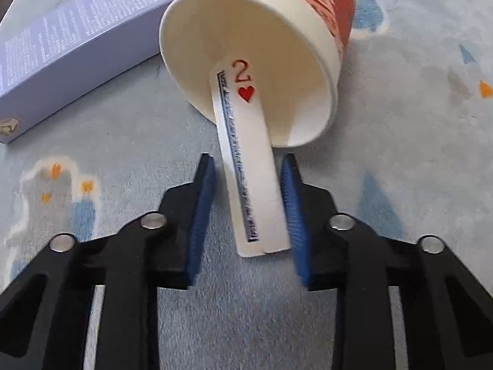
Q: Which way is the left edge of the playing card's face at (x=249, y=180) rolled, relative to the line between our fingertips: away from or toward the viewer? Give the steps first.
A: Normal (right, down, forward): [-0.23, 0.08, -0.97]
Line between the fingertips: [1.00, 0.00, 0.01]
Result: Away
